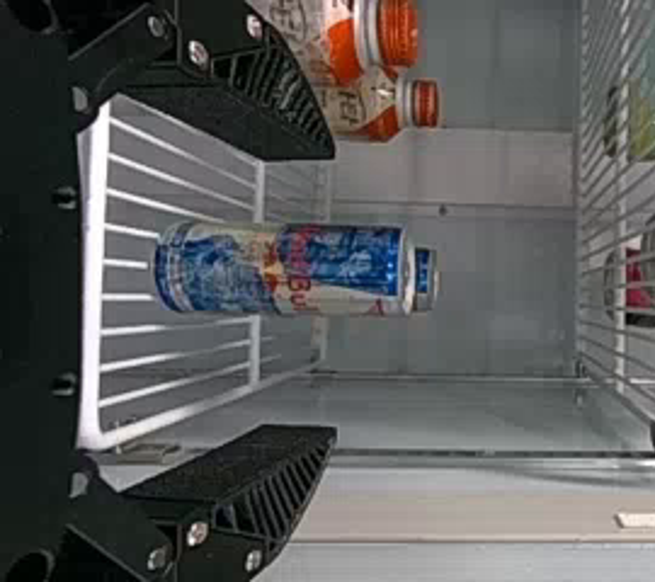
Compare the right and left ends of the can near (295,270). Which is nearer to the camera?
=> the right end
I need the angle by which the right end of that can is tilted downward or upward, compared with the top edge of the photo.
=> 2 degrees downward
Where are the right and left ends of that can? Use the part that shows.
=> (414,276) and (154,264)
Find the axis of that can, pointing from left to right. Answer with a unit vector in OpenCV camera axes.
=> [0.95, 0.04, -0.31]
